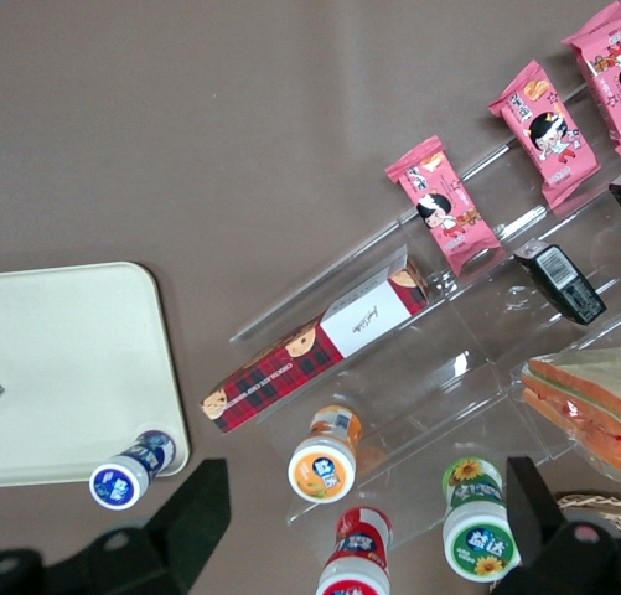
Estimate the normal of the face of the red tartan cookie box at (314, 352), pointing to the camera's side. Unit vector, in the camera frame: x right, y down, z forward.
(-0.21, 0.22, -0.95)

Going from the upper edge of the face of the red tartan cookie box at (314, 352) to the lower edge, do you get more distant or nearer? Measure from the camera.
More distant.

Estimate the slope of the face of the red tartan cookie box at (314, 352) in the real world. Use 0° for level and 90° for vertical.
2°.

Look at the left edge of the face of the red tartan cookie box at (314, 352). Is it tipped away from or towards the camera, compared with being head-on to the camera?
Away.

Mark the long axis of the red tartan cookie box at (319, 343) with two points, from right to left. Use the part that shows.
(420, 275) and (208, 418)

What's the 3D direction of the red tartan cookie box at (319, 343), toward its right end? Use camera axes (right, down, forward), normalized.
(0.78, -0.55, -0.29)

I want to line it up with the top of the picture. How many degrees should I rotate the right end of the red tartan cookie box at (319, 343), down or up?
Turn it 34° down.

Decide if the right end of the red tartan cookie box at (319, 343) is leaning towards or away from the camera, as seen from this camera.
Towards.

